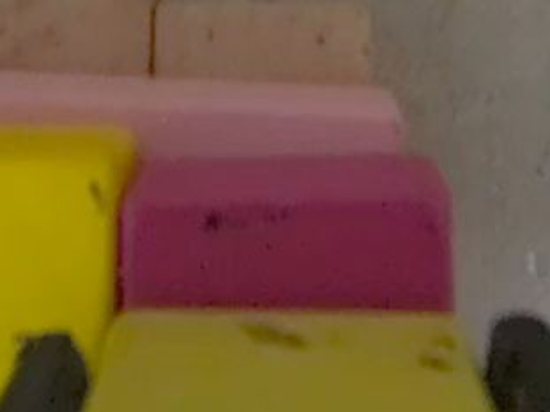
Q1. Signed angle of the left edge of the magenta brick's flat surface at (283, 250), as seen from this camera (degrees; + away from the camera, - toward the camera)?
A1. -2

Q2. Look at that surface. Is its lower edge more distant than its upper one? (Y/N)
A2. Y

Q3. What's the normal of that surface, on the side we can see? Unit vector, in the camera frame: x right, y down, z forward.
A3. x=0.02, y=0.19, z=-0.98

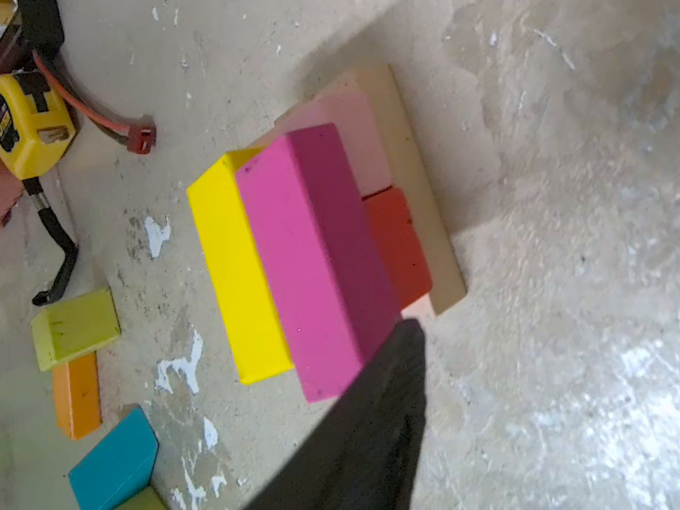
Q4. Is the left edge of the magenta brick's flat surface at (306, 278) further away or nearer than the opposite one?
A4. further away

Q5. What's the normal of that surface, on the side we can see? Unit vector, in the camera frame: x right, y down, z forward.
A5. x=-0.77, y=0.31, z=-0.55

